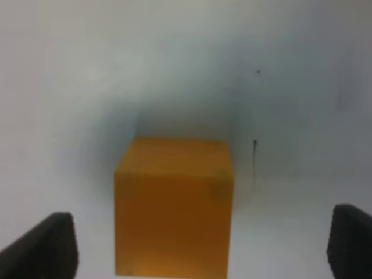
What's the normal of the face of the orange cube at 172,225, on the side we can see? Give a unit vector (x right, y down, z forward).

[-0.03, 0.18, -0.98]

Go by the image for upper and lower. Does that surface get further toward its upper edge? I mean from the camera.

no

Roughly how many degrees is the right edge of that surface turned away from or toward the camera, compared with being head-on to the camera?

toward by 4 degrees

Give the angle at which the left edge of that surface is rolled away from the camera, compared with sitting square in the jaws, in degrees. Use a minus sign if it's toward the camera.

4

